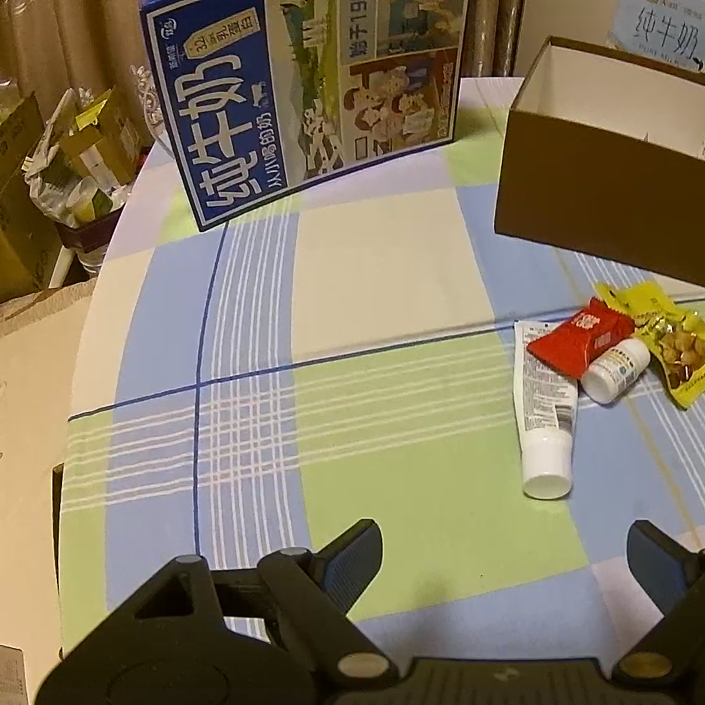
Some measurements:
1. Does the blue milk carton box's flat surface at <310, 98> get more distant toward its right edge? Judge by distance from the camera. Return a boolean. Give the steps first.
Normal (right, down, forward): x=0.44, y=0.69, z=-0.57
Result: true
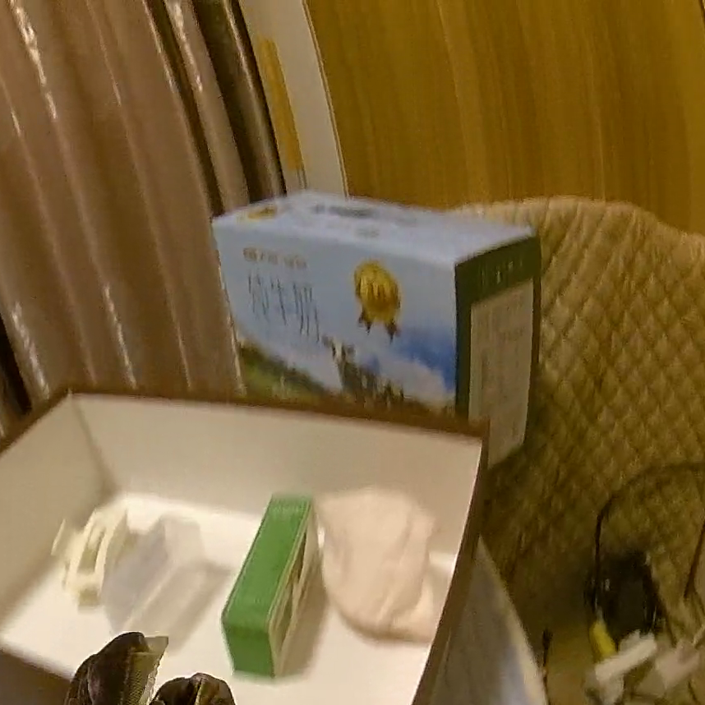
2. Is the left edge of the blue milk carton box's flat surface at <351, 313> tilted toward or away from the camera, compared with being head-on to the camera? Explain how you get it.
Normal (right, down, forward): x=-0.69, y=0.33, z=-0.64
Result: away
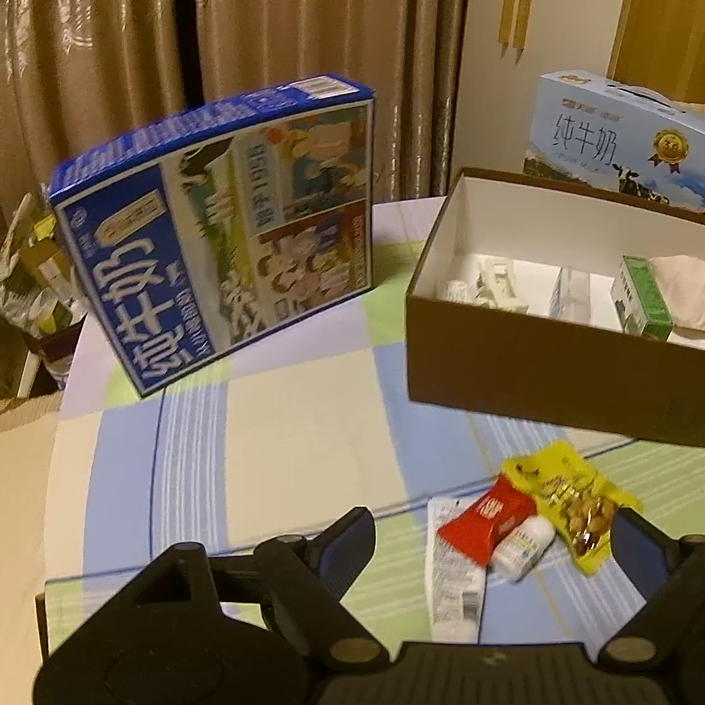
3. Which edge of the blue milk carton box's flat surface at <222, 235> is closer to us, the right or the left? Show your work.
Normal (right, down, forward): x=0.49, y=0.60, z=-0.63
Result: left
